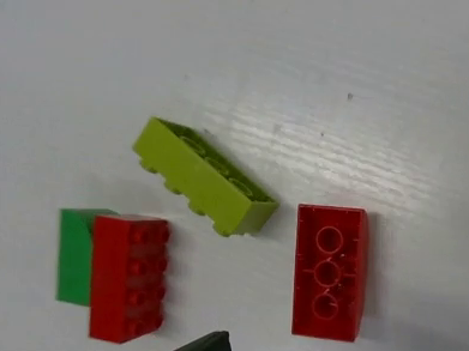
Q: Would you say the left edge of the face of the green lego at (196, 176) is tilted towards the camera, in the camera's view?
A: no
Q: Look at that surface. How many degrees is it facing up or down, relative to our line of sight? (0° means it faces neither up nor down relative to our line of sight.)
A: up by 4°
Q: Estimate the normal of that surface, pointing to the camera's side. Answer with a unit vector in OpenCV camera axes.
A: (-0.44, -0.07, -0.90)
